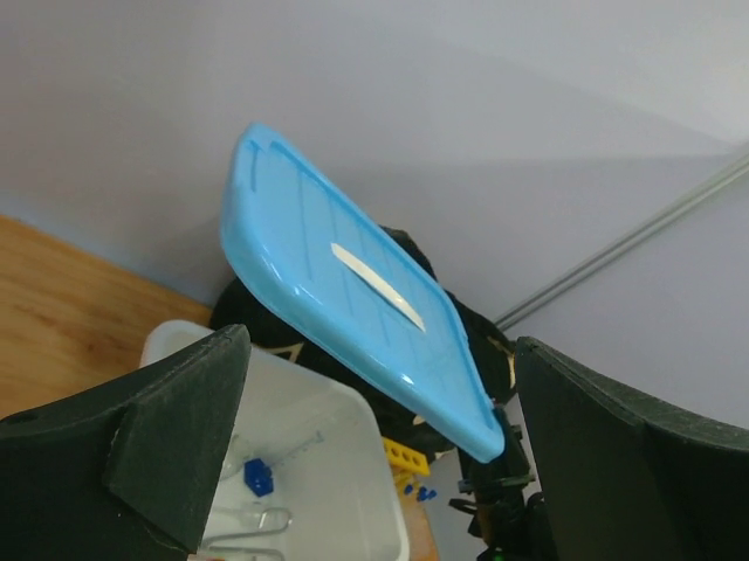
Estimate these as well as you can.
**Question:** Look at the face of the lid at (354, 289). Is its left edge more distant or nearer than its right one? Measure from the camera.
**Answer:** Nearer.

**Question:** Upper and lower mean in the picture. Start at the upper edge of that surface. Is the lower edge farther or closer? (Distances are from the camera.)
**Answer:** Closer.

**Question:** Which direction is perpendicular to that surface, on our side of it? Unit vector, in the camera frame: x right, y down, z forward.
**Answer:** [0.77, -0.57, -0.29]

